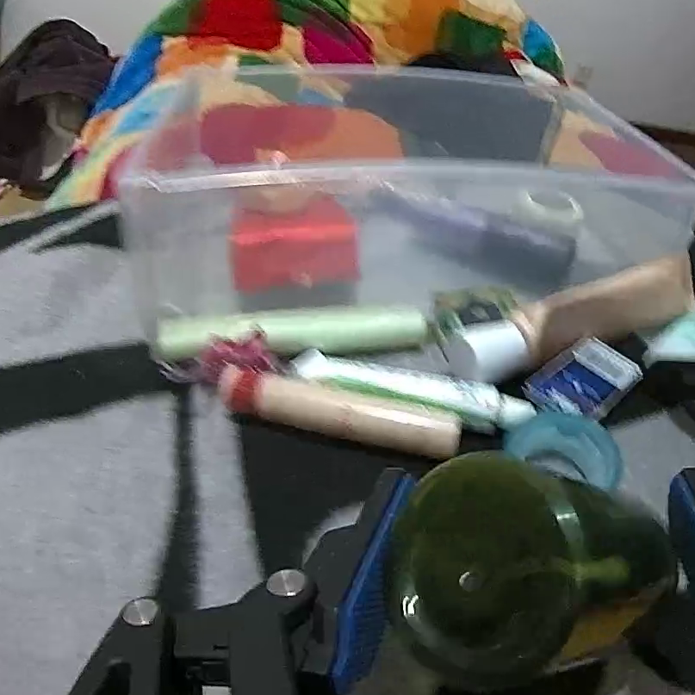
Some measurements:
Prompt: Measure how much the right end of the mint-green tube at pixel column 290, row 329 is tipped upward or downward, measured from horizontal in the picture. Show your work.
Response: Ends: right column 427, row 330; left column 155, row 329
Result: 0°

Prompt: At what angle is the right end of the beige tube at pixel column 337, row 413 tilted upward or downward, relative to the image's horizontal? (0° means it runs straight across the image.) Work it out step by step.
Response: Ends: right column 459, row 440; left column 218, row 382
Result: 14° down

